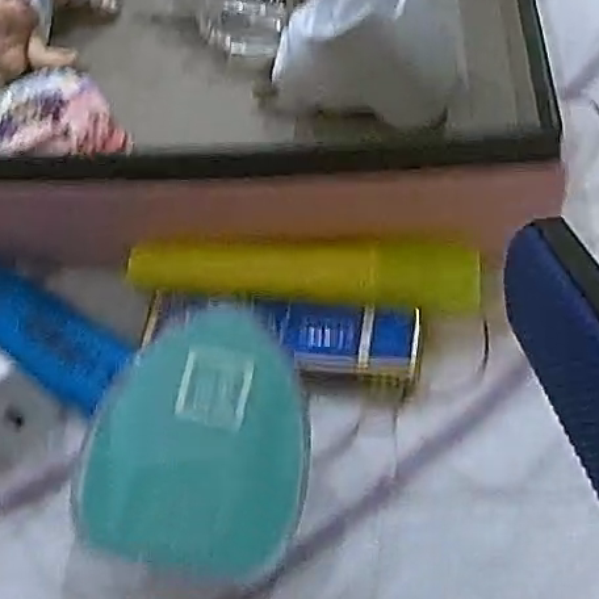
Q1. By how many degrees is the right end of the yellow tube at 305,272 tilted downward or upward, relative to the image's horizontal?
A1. down by 2 degrees

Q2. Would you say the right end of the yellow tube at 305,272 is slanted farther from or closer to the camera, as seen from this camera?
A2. closer

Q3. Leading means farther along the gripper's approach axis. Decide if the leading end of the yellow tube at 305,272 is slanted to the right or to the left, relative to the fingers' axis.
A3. left

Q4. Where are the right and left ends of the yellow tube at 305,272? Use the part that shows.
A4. 482,276 and 128,260

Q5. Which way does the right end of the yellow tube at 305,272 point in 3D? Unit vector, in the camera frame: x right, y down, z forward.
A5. [0.98, 0.06, -0.19]

